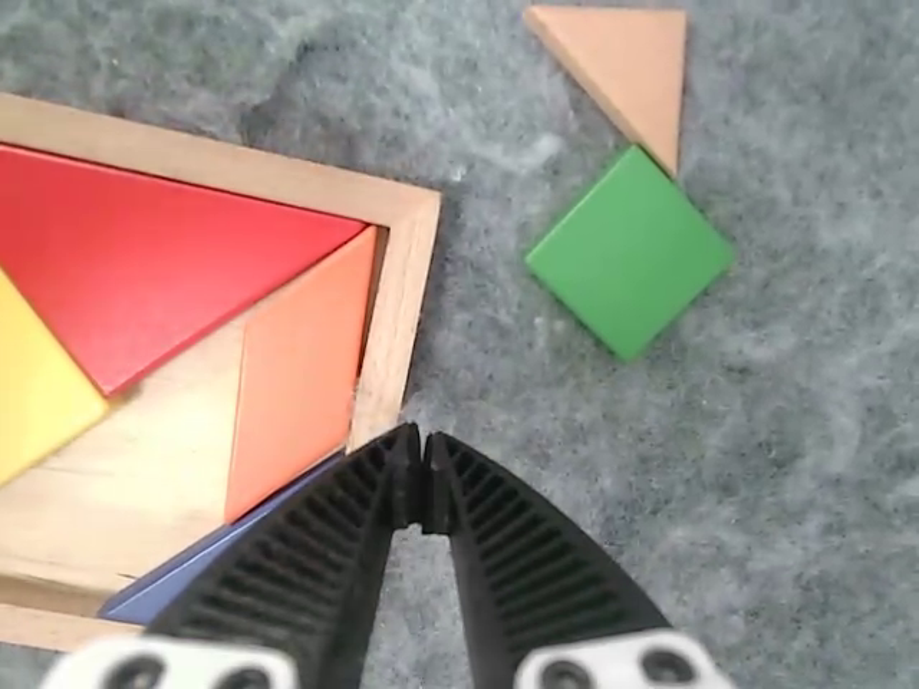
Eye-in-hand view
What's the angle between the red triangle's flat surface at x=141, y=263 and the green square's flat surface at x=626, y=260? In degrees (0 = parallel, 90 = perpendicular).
2°
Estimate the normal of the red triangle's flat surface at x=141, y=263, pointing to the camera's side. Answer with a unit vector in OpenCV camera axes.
[0.08, 0.17, -0.98]
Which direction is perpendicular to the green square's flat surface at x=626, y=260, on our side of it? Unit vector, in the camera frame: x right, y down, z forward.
[0.06, 0.17, -0.98]
